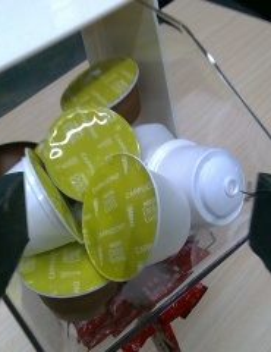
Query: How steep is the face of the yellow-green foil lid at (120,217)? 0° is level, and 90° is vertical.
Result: 50°.
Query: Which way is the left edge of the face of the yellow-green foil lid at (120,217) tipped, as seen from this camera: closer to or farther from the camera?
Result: Farther from the camera.
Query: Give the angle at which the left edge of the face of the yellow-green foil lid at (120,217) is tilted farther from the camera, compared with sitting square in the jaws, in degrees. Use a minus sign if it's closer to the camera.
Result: 53
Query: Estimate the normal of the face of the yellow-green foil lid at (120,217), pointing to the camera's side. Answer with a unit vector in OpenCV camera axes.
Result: [-0.76, -0.09, -0.65]
